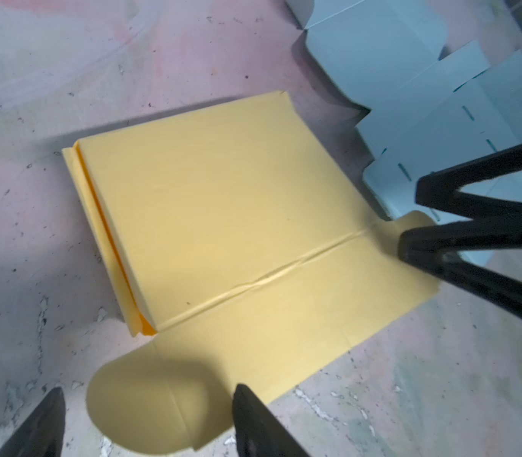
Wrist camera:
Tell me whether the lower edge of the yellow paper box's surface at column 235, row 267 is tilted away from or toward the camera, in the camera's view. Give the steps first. Normal (right, down, forward): x=0.46, y=-0.49, z=-0.74
Result: toward
